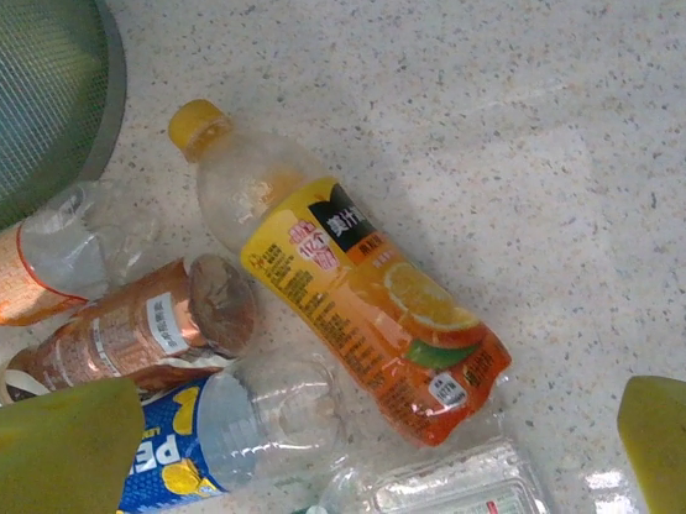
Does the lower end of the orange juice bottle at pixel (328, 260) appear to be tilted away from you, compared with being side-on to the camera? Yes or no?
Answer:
no
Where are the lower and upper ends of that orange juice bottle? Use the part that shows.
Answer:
(471, 415) and (186, 104)
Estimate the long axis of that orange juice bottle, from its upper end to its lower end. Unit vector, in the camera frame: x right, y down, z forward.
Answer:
(0.66, 0.72, -0.21)
